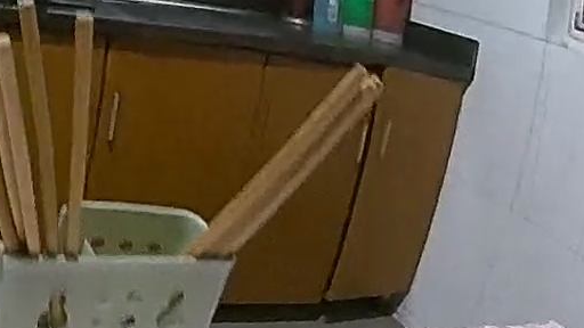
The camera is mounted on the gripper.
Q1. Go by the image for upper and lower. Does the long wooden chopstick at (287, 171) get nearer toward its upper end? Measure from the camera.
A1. yes

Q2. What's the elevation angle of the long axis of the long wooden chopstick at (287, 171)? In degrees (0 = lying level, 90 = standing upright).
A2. 61°

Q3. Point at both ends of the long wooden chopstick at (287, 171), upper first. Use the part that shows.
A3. (372, 73) and (196, 264)

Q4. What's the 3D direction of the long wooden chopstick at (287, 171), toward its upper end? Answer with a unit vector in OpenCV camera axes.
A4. x=0.67, y=-0.67, z=-0.30

